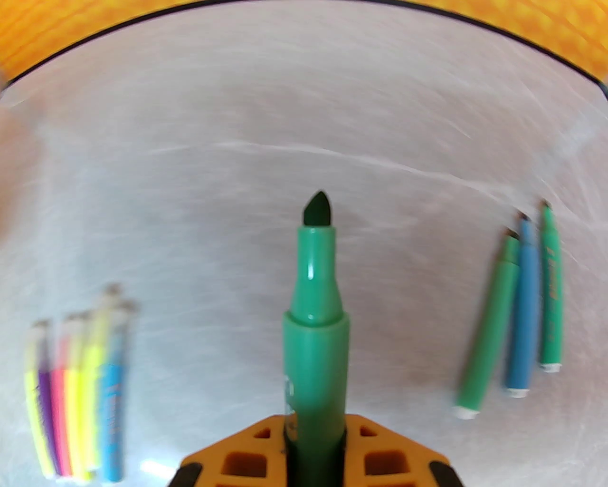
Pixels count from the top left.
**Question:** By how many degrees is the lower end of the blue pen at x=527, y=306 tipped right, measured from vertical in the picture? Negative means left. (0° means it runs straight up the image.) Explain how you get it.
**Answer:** Ends: lower x=515, y=397; upper x=526, y=213
Result: -3

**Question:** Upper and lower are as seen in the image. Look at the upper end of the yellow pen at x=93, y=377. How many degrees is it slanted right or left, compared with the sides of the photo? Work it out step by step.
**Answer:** Ends: upper x=107, y=282; lower x=91, y=470
Result: 5 deg right

